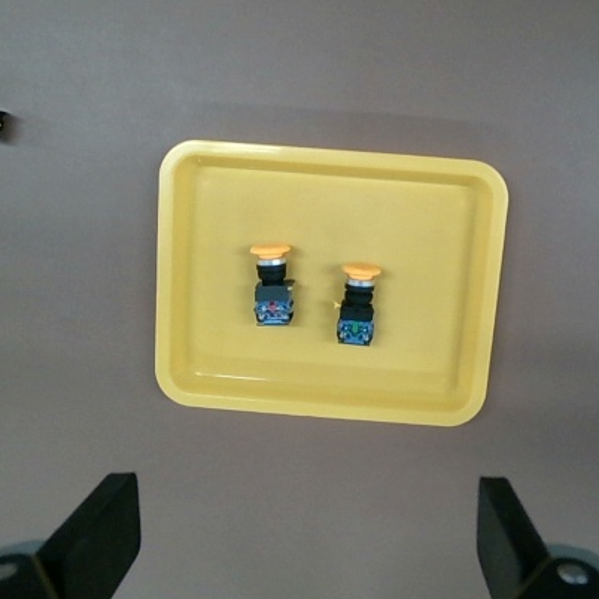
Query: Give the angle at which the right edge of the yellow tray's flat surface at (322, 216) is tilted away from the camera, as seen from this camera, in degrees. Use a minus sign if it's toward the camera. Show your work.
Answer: Normal (right, down, forward): x=-0.12, y=0.19, z=-0.98
Result: -4
